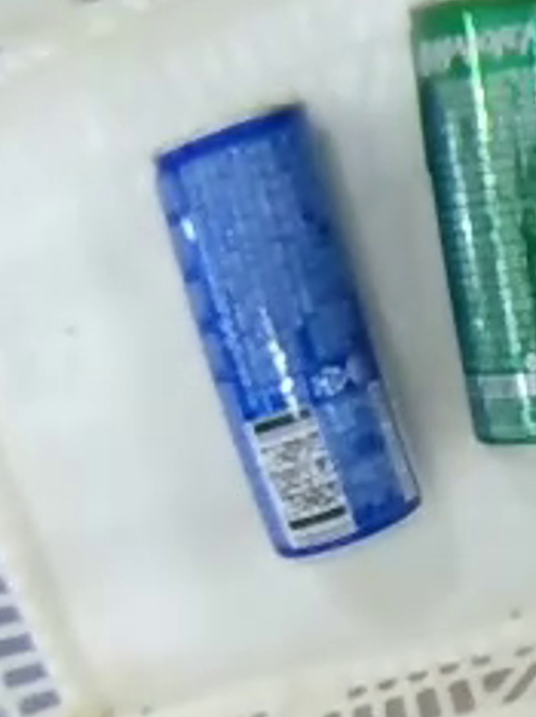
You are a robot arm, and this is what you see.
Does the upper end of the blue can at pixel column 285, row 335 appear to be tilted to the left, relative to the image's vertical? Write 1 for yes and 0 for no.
1
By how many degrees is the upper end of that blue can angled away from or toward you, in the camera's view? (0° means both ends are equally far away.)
3° toward.
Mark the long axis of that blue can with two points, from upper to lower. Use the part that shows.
column 237, row 121 and column 346, row 546
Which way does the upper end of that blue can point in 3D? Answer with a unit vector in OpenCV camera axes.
(-0.28, -0.96, -0.07)
